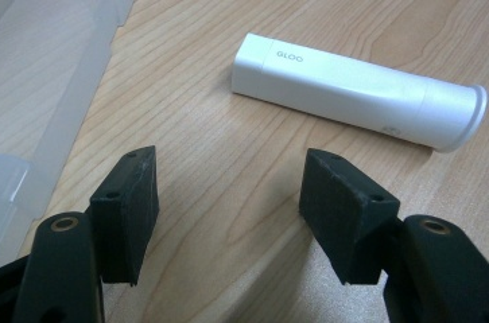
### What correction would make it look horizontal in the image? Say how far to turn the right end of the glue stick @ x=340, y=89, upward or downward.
turn it 17° upward

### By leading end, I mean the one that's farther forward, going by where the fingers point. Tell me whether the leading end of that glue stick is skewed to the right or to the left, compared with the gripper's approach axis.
to the left

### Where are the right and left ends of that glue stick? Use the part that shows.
x=476, y=130 and x=234, y=57

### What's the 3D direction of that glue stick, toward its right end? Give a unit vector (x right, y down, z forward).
[0.94, 0.35, -0.05]

